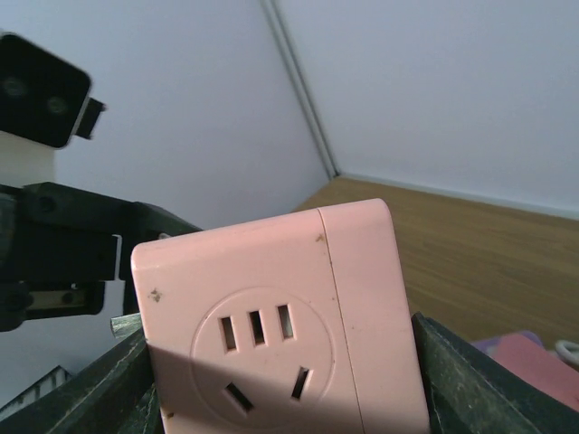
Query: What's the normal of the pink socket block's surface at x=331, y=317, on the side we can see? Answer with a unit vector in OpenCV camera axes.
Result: [0.04, -0.05, -1.00]
